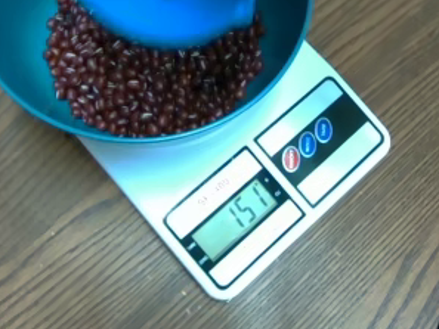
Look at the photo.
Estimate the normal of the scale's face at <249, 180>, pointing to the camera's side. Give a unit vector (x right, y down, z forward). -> [0.08, -0.17, -0.98]
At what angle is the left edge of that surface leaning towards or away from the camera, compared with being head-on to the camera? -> Towards the camera by 8 degrees.
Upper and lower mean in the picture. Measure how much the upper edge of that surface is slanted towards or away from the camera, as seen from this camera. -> Away from the camera by 8 degrees.
